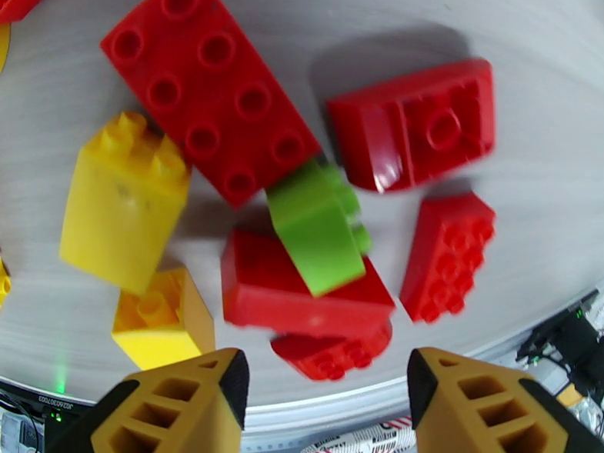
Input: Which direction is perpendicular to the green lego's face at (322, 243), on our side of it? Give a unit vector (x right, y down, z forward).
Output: (0.22, 0.54, -0.82)
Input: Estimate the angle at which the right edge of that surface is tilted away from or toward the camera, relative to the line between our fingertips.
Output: Away from the camera by 15°
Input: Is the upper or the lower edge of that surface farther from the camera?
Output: The lower edge
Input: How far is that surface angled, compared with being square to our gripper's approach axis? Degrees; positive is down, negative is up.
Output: 4
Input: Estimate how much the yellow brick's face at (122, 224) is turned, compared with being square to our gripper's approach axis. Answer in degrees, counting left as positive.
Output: -15
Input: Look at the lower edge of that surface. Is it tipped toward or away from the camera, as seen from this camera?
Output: Away from the camera
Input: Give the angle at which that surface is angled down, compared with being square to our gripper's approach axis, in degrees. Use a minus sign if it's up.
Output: 4
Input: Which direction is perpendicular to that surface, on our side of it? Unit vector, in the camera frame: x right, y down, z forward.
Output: (0.22, 0.54, -0.81)
